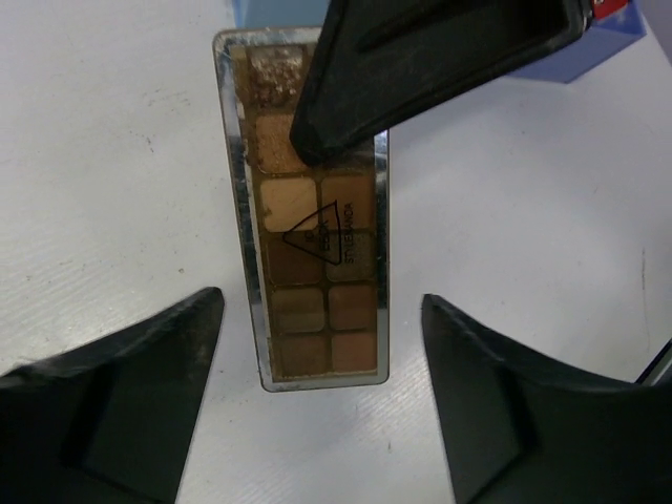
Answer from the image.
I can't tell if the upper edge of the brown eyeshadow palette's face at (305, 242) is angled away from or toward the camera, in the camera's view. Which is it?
Toward.

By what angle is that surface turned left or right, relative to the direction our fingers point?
Right by 4 degrees.

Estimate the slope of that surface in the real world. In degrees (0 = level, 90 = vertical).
33 degrees.

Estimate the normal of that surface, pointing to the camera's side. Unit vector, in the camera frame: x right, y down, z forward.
(0.05, 0.29, -0.96)

